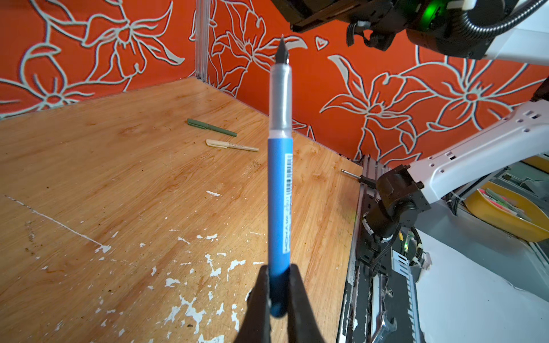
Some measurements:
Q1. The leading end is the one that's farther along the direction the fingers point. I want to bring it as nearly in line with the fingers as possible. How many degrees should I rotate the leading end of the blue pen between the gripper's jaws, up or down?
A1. turn it 69° down

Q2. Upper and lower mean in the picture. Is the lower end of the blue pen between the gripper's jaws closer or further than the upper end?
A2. further

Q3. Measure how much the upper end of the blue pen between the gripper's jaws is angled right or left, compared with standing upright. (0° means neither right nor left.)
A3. 24° left

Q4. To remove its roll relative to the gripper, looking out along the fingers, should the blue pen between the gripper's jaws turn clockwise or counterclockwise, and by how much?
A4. turn it 1° counterclockwise

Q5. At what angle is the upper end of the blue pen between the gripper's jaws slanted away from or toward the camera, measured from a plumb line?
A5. 31° away from the camera

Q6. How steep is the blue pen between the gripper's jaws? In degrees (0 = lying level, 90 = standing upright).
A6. 53°

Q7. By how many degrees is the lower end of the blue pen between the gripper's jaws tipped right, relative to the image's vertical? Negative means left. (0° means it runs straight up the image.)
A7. -1

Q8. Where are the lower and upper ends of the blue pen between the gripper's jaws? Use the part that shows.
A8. column 277, row 317 and column 282, row 39

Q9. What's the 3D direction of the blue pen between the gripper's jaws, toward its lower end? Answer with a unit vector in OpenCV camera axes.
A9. x=-0.01, y=0.99, z=0.13

